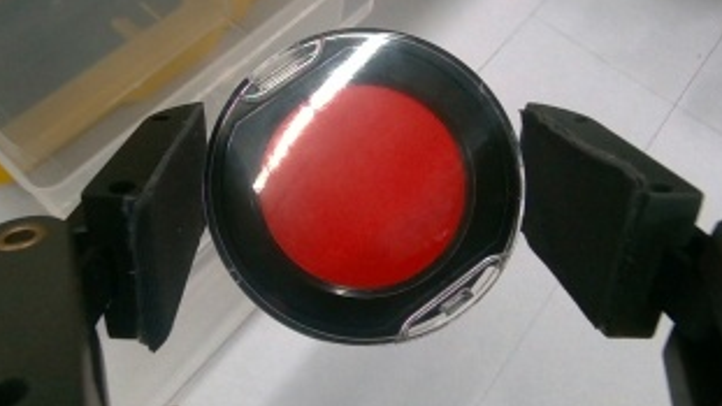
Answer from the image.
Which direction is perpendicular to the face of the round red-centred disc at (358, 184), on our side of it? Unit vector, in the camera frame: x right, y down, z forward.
[0.08, -0.14, -0.99]

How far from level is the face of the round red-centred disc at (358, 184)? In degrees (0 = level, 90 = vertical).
16 deg.

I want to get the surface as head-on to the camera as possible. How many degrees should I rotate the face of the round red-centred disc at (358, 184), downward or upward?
Turn it 10 deg down.

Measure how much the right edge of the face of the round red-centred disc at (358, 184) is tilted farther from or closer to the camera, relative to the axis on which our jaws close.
1 deg farther.

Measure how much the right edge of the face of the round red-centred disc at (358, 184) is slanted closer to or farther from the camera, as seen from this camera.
4 deg farther.

